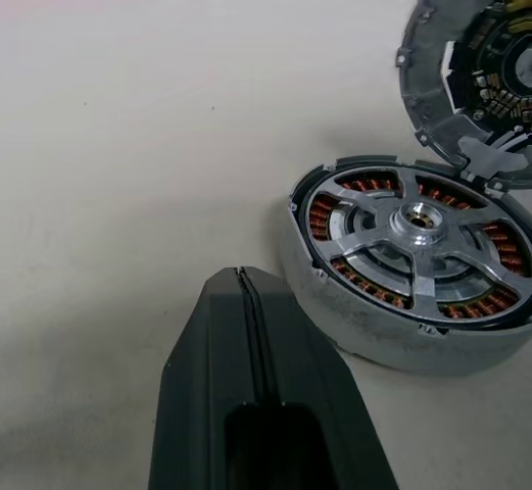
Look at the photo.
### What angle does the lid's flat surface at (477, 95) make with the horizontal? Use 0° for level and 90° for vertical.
76 deg

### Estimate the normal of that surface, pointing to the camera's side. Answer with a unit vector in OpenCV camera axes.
(-0.50, 0.36, -0.79)

